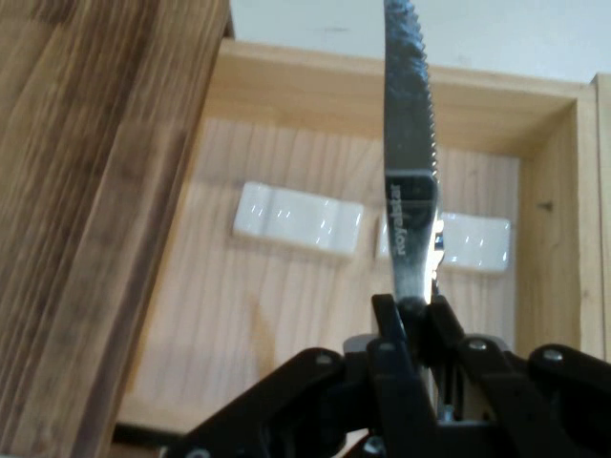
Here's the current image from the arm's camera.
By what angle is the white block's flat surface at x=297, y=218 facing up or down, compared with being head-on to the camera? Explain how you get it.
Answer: Normal (right, down, forward): (-0.03, -0.31, -0.95)
Result: up by 19°
